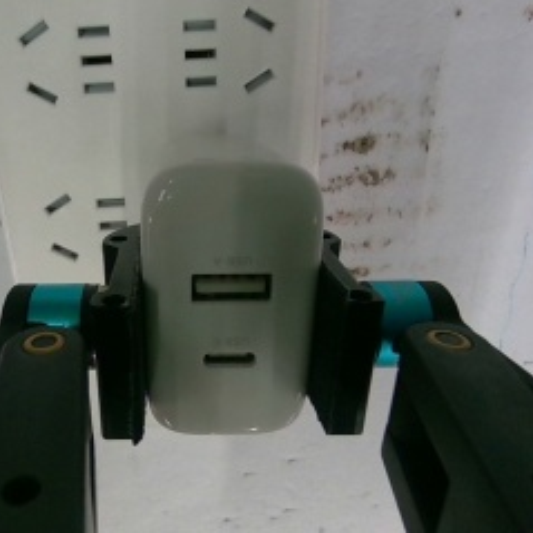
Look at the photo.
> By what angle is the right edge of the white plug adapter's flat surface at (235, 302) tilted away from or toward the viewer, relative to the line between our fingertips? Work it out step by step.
Normal (right, down, forward): (0.17, 0.26, -0.95)
Line between the fingertips: (0.98, 0.01, 0.20)
Result: 2 deg toward the viewer
